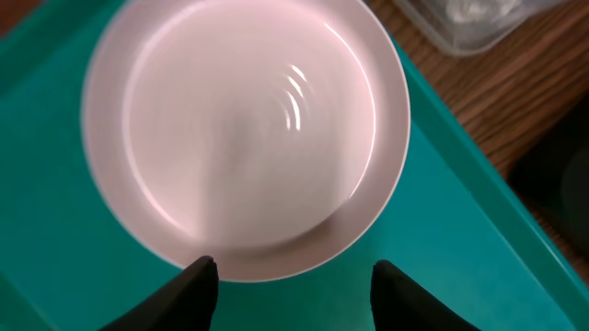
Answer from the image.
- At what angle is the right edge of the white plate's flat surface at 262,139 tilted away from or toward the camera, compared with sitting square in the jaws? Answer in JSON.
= {"direction": "toward", "degrees": 1}
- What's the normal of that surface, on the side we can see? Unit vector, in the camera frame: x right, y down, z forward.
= x=-0.03, y=0.06, z=-1.00
